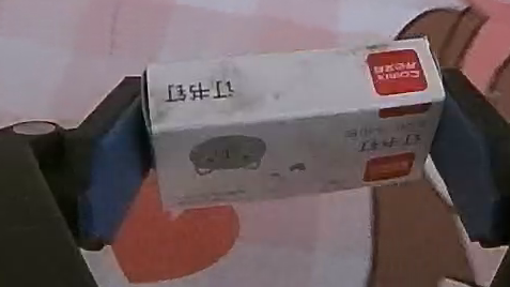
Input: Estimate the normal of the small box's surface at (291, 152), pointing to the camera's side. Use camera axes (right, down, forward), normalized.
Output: [0.12, 0.77, -0.62]
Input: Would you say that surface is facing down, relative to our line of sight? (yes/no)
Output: Yes.
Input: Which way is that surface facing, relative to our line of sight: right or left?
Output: Right.
